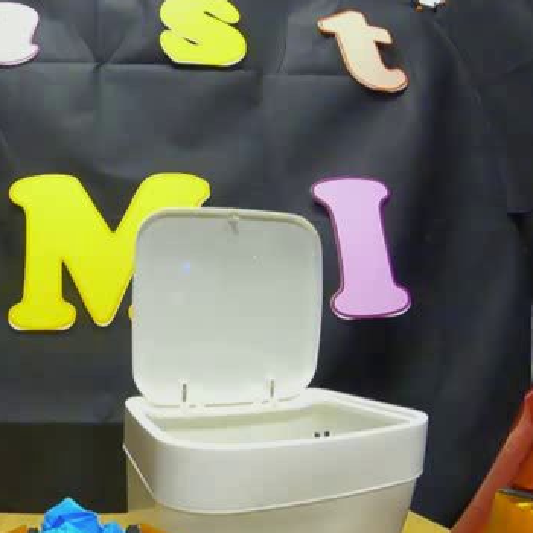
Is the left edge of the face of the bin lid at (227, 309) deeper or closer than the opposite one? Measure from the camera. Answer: closer
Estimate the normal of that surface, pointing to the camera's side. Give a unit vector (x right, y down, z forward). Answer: [0.38, -0.03, -0.92]
